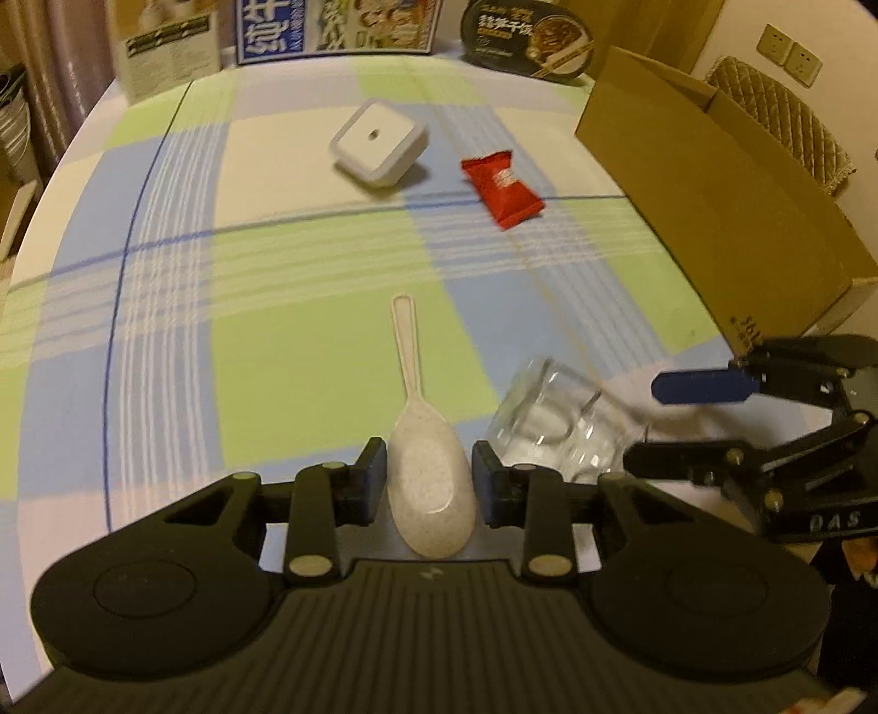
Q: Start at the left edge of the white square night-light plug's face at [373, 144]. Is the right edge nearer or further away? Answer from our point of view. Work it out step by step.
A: Normal (right, down, forward): (-0.25, 0.00, -0.97)
Result: Nearer
